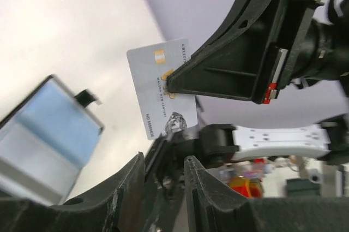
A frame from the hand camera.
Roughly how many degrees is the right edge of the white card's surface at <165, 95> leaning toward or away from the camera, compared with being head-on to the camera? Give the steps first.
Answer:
Normal (right, down, forward): (0.33, 0.36, -0.87)
Result: away by 18°
